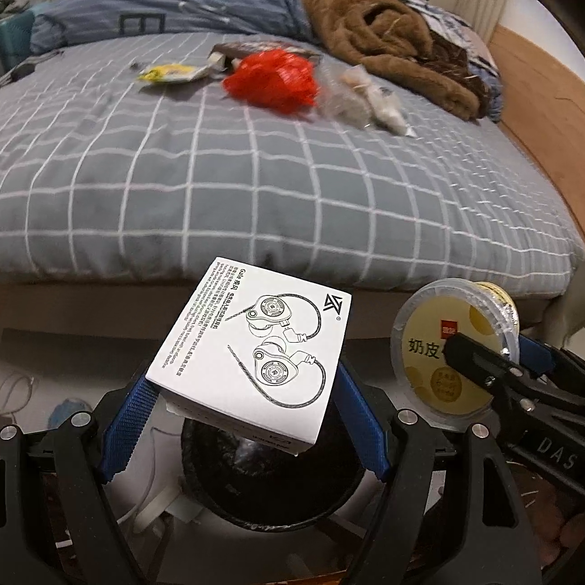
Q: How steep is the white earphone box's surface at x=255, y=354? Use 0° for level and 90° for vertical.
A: 12 deg
